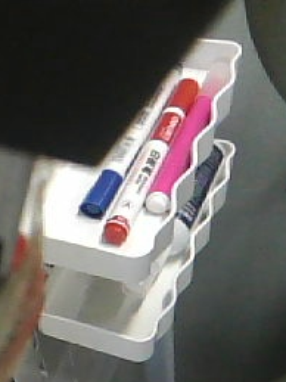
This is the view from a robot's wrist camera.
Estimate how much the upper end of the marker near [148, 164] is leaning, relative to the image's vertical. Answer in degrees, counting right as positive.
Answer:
26
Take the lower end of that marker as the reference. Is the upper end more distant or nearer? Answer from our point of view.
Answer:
More distant
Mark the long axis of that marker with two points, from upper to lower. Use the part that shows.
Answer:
[190, 79] and [109, 243]
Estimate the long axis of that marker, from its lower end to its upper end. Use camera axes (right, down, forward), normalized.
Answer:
[0.30, -0.67, 0.68]
